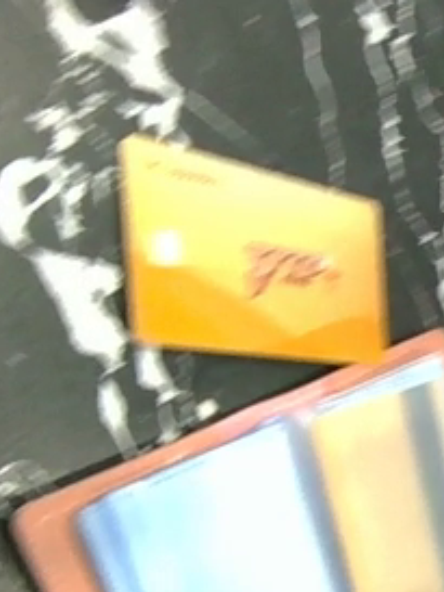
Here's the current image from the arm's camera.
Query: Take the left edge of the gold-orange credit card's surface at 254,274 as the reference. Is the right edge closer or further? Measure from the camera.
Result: further
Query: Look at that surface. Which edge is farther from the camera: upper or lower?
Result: upper
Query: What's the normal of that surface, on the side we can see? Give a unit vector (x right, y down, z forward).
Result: [0.55, -0.15, -0.83]
